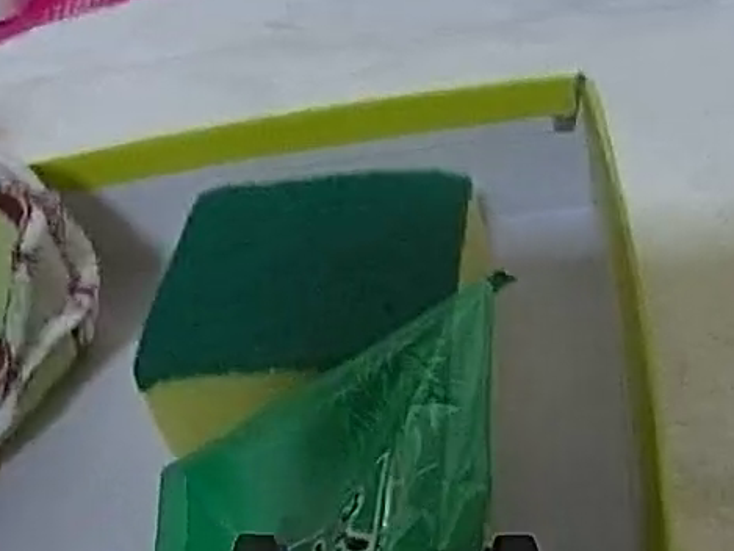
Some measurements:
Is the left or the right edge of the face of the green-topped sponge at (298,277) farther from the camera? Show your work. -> Normal (right, down, forward): [-0.22, -0.66, -0.72]
Result: left
